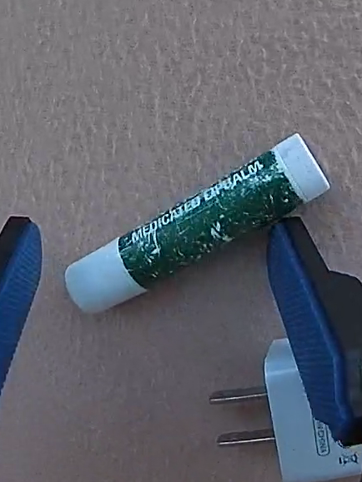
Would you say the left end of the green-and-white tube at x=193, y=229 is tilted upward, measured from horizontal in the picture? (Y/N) N
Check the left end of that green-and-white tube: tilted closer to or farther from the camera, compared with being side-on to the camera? Farther from the camera
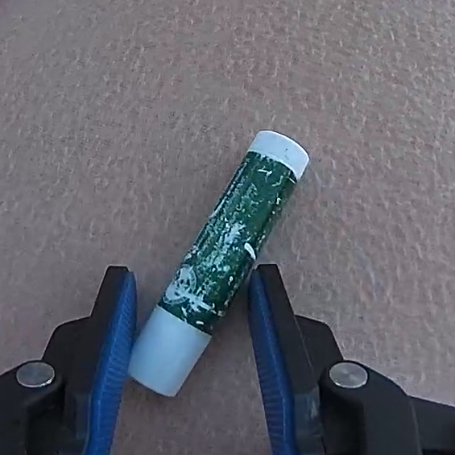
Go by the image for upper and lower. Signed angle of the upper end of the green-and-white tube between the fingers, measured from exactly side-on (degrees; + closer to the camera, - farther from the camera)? -6
